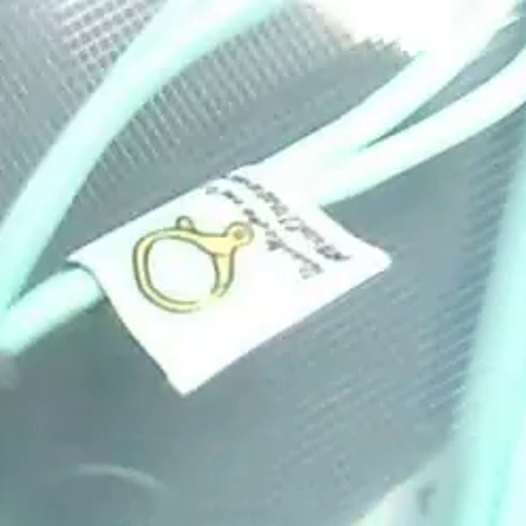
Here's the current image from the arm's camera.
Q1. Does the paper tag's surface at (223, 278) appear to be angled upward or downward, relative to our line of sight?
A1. Up

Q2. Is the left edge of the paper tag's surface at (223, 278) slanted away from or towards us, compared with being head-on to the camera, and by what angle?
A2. 17 degrees towards

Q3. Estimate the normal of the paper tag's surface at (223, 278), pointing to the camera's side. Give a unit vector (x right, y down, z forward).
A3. [0.30, -0.38, -0.88]

